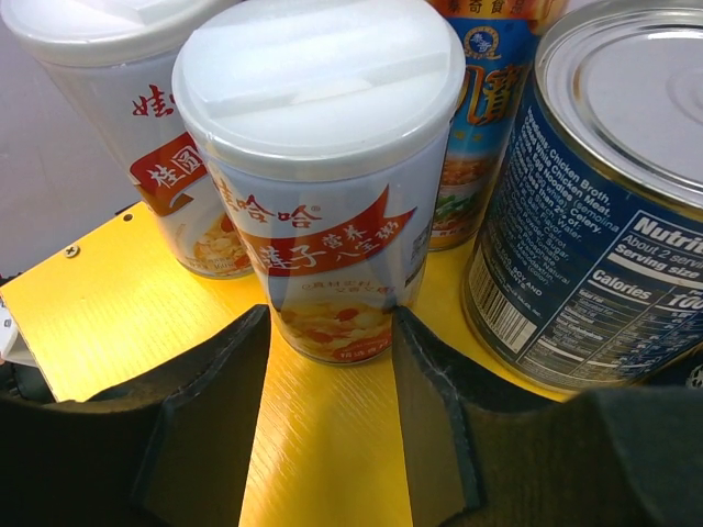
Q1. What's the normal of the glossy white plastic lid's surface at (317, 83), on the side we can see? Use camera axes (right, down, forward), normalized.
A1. (-0.04, -0.46, -0.89)

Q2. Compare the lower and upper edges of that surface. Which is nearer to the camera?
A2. lower

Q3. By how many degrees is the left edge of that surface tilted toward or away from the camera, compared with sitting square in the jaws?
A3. away by 3°

